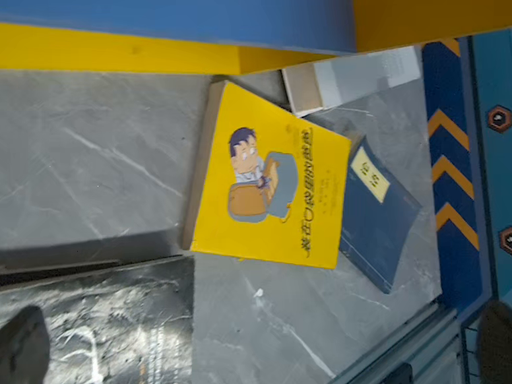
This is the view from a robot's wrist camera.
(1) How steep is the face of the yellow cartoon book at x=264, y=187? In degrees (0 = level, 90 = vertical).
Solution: 2°
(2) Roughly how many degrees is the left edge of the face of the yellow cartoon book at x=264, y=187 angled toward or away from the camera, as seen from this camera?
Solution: 45° toward the camera
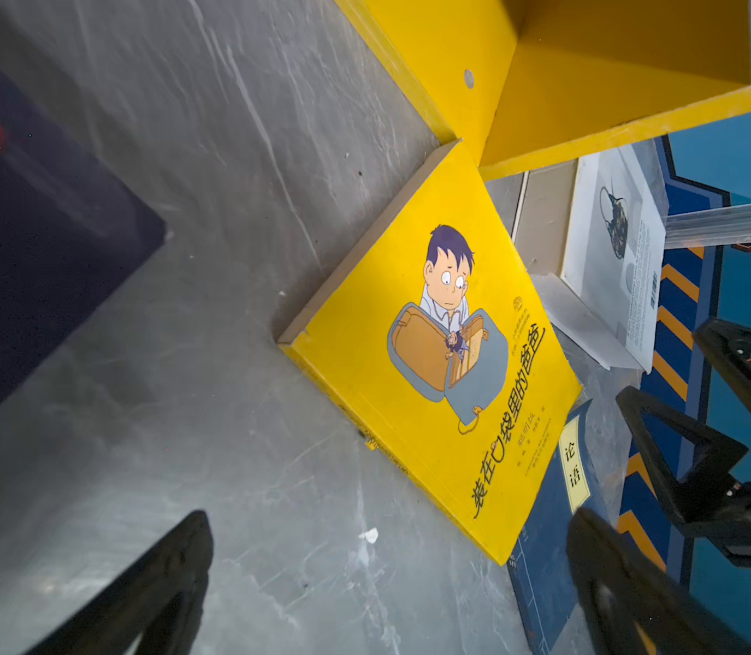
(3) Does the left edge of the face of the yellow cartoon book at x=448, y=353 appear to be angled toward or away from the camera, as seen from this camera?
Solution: toward the camera
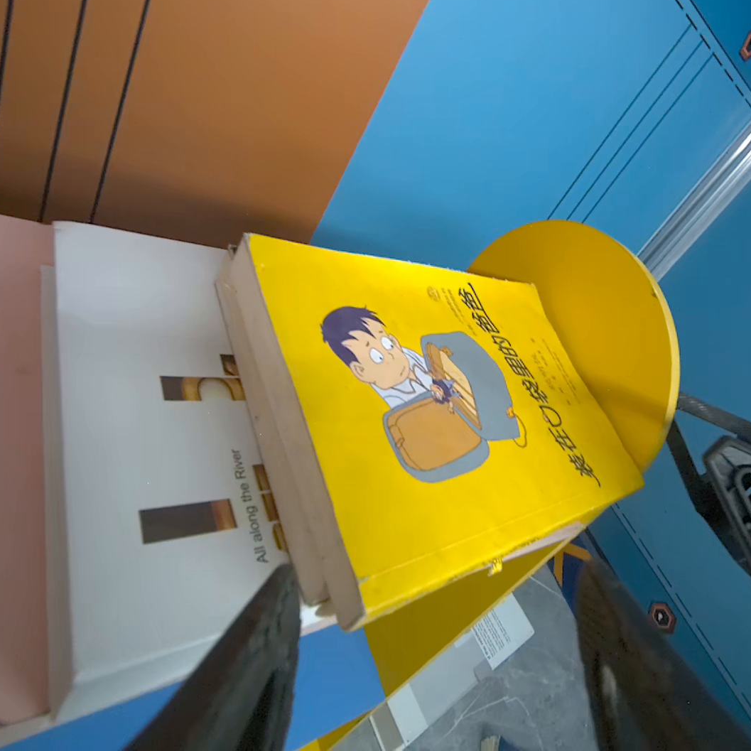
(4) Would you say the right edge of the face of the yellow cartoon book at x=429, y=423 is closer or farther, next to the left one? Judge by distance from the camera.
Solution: farther
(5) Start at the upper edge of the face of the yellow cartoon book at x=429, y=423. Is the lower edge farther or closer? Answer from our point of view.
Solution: closer
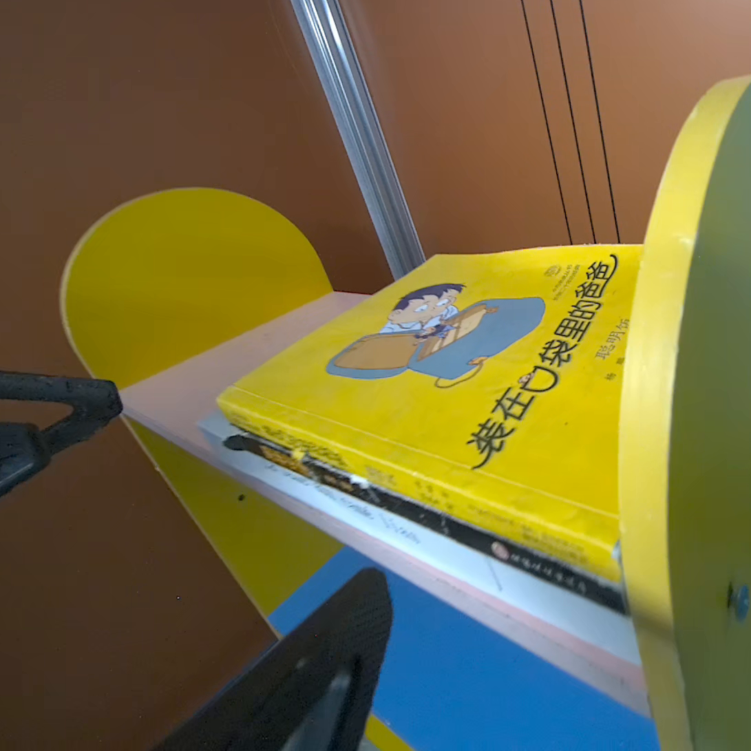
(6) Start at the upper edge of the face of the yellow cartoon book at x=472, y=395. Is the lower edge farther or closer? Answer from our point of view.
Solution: closer
